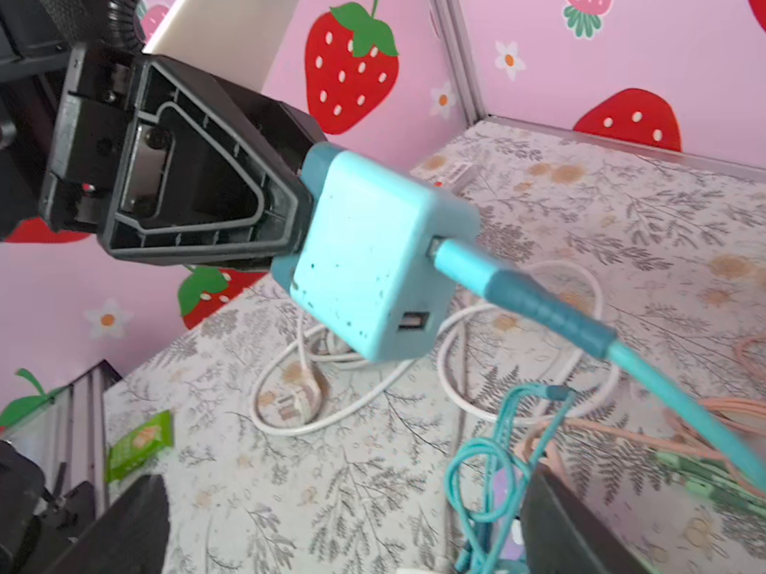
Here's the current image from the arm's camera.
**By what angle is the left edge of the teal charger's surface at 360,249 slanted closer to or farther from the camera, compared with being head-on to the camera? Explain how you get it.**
Normal (right, down, forward): (-0.61, 0.00, -0.79)
Result: 40 deg farther

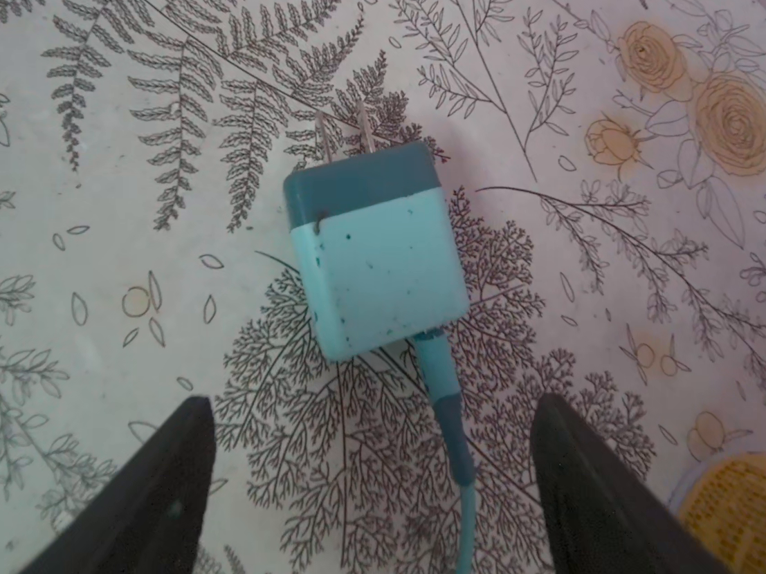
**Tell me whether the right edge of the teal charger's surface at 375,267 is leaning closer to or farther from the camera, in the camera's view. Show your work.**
Normal (right, down, forward): (0.22, 0.08, -0.97)
Result: farther

